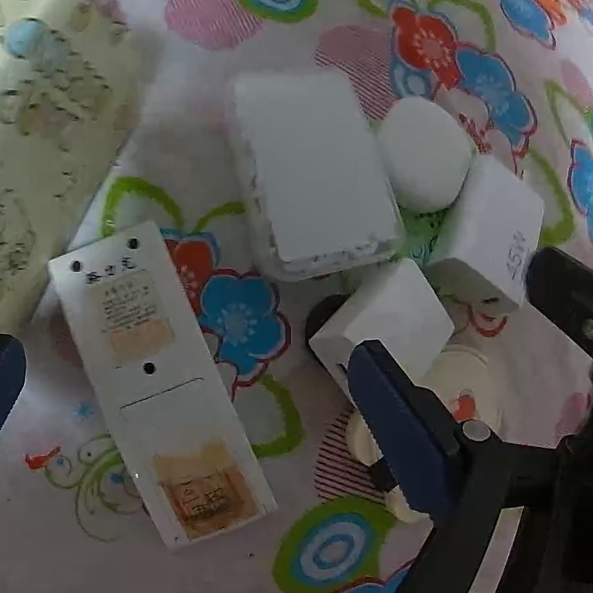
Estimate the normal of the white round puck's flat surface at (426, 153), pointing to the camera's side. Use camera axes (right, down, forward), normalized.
x=0.23, y=-0.06, z=-0.97
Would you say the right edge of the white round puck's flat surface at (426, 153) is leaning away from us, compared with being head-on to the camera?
Yes
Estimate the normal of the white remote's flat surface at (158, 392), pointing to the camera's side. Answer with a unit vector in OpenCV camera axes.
x=0.26, y=-0.12, z=-0.96
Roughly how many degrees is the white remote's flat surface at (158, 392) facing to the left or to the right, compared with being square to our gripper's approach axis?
To the left by 1 degree
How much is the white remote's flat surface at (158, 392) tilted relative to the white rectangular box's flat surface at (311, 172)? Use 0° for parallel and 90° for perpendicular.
1 degree
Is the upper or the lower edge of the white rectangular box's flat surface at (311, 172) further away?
The upper edge
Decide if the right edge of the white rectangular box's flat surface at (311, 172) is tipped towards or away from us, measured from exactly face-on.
Away from us
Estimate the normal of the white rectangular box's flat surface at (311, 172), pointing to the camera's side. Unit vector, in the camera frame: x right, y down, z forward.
x=0.26, y=-0.11, z=-0.96
